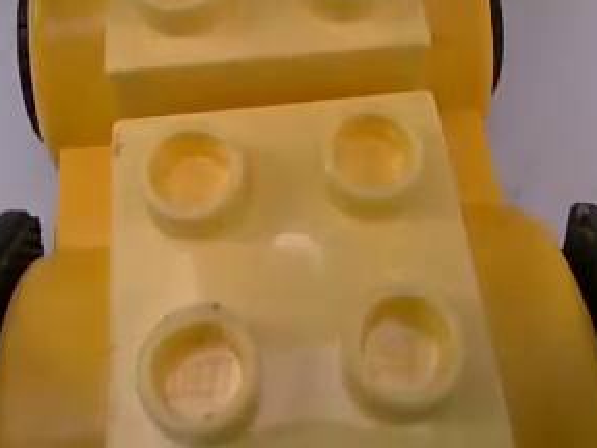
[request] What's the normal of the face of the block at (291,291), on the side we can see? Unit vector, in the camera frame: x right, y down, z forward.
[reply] x=-0.01, y=-0.27, z=-0.96
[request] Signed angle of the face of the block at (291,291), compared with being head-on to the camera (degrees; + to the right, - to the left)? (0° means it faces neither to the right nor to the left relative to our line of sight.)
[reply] -1
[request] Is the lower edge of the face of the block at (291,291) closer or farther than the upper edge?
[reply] Closer.
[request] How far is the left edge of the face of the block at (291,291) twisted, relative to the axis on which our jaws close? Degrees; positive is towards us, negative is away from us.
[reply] 0
